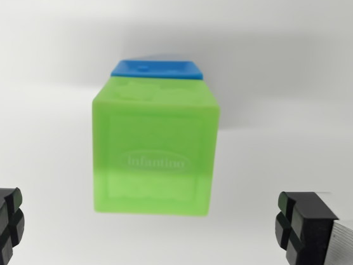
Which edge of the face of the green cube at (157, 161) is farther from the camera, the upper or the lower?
Lower.
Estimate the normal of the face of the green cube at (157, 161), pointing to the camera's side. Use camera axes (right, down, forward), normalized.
x=0.03, y=0.35, z=-0.94
